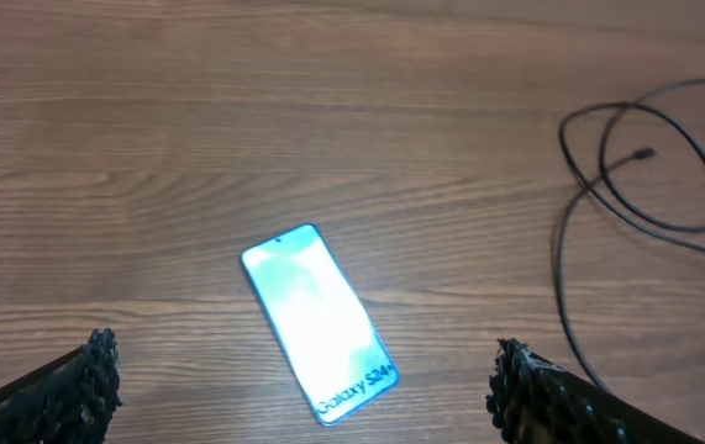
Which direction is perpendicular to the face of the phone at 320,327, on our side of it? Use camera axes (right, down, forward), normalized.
(0.22, -0.40, -0.89)
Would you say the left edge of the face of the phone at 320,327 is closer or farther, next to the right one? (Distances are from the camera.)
Closer.
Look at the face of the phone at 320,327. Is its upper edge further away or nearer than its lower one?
Further away.
